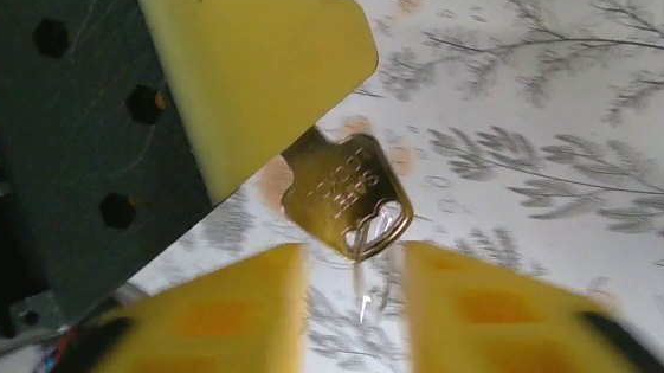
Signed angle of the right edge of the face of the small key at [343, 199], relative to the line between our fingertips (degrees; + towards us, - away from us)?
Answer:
7
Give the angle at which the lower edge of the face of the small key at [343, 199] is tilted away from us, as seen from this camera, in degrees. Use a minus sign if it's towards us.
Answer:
16
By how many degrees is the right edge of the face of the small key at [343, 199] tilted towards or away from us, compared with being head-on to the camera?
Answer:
Towards by 8 degrees
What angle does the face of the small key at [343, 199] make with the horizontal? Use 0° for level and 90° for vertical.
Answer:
27 degrees
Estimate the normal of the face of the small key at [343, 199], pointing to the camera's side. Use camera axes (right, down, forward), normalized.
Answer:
(-0.15, 0.25, -0.96)
